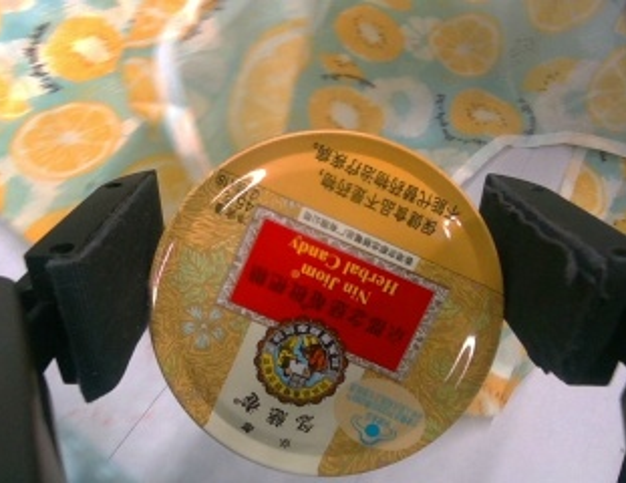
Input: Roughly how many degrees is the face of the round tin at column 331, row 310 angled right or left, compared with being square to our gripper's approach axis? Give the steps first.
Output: Normal (right, down, forward): (0.07, 0.08, -0.99)
Fingers: (-0.05, -0.30, 0.95)
Result: Right by 1°
